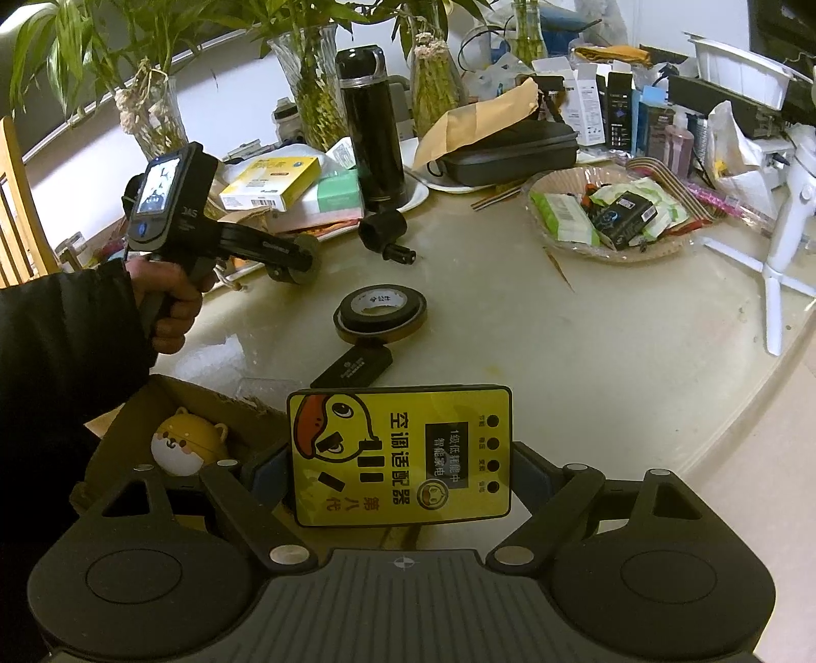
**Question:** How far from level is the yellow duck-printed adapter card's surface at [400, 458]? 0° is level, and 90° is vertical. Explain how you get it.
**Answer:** Normal (right, down, forward): (0.10, -0.27, -0.96)
Up: (-0.16, -0.69, -0.71)
Result: 32 degrees

